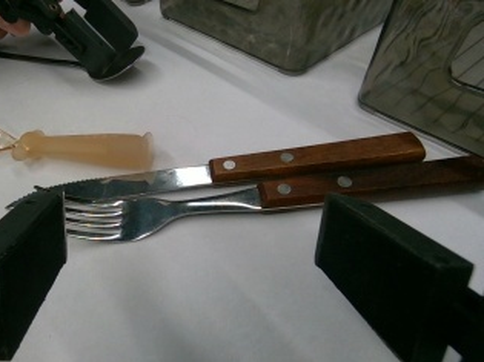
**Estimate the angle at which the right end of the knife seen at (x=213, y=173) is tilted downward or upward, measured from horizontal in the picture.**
Up by 8 deg.

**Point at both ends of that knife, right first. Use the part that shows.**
(x=423, y=144) and (x=37, y=197)

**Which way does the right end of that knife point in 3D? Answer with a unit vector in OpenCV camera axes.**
[0.99, -0.14, 0.08]

